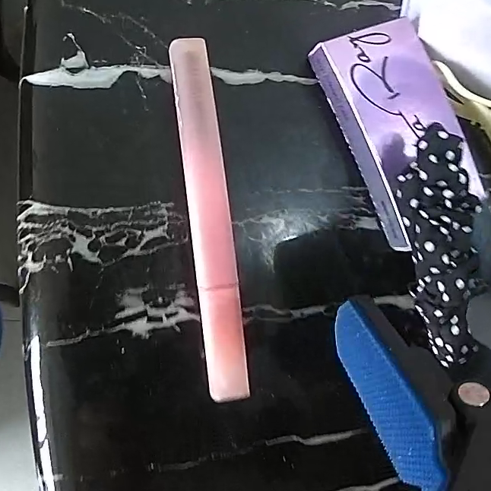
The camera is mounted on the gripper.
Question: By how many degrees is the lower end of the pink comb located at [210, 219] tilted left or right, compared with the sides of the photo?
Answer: Right by 7 degrees

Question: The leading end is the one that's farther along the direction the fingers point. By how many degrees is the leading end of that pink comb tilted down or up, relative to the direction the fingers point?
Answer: Up by 63 degrees

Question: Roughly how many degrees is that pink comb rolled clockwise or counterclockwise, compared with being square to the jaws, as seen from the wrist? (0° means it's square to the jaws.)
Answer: Counterclockwise by 7 degrees

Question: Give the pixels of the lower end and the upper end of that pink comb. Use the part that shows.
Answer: [231, 400] and [186, 38]

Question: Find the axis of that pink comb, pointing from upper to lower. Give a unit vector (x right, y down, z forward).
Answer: x=0.13, y=0.99, z=-0.01

